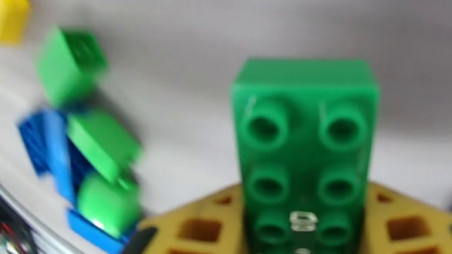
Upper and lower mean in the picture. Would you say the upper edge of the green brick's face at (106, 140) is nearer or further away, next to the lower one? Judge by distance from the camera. further away
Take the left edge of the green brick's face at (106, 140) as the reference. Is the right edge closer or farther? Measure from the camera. farther
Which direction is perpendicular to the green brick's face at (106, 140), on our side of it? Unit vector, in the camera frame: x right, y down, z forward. x=0.52, y=-0.73, z=-0.44
